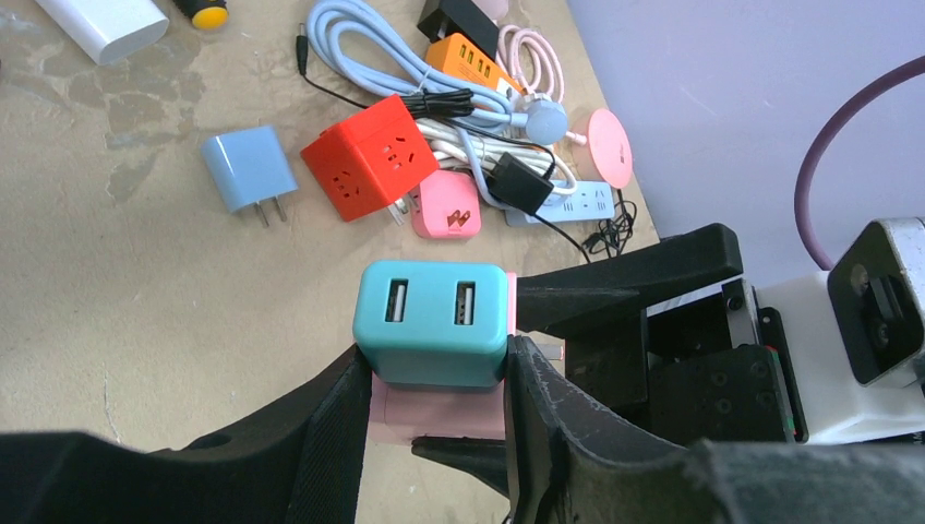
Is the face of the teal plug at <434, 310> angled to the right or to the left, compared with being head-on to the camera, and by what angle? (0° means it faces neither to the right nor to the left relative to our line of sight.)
4 deg left.
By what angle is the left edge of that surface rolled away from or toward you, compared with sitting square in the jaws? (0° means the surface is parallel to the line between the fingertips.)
1 deg away.
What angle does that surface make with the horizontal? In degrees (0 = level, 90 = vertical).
45 deg.
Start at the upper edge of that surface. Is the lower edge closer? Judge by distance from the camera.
Yes.
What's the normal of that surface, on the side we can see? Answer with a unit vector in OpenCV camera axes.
(-0.01, -0.41, -0.91)
